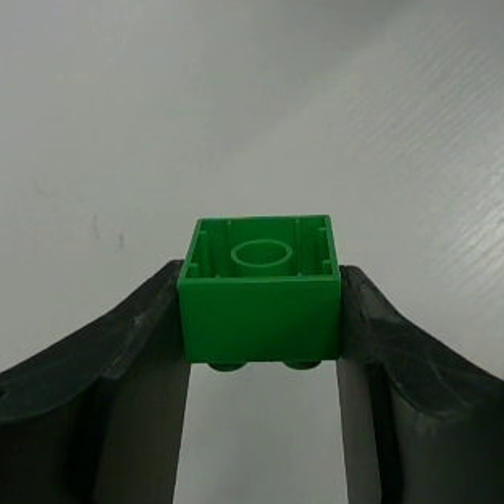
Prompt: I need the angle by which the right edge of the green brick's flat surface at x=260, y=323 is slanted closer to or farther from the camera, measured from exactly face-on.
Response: 0 degrees

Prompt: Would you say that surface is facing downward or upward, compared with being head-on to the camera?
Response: Down

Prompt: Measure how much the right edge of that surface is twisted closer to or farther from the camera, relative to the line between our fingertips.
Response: 2 degrees farther

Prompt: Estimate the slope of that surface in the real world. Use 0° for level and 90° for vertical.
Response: 36 degrees

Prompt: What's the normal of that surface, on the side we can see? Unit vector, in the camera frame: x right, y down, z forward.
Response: [-0.02, 0.46, -0.89]

